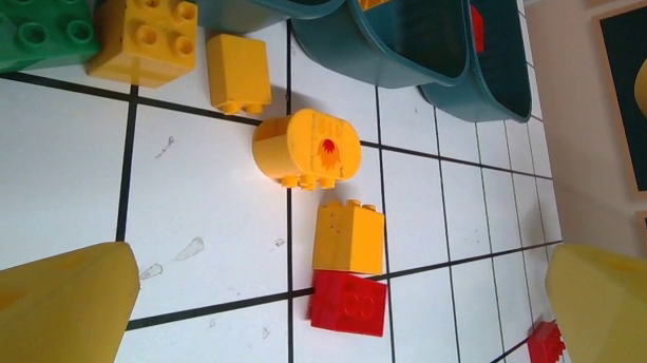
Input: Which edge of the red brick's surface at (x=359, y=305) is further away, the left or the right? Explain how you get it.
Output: Normal (right, down, forward): (0.66, -0.02, -0.75)
Result: The right edge
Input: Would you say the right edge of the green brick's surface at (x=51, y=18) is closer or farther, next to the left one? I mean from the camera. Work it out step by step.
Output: Normal (right, down, forward): (0.72, -0.07, -0.69)
Result: Farther
